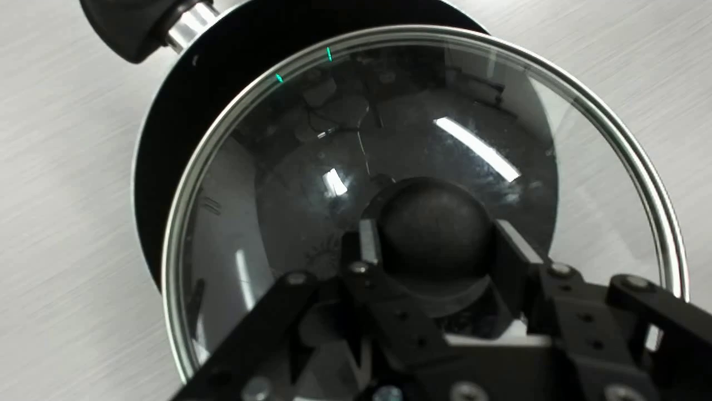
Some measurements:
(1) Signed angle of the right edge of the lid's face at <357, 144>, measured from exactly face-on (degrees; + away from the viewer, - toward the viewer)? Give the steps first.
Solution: Normal (right, down, forward): (0.02, -0.10, -0.99)
Result: 2
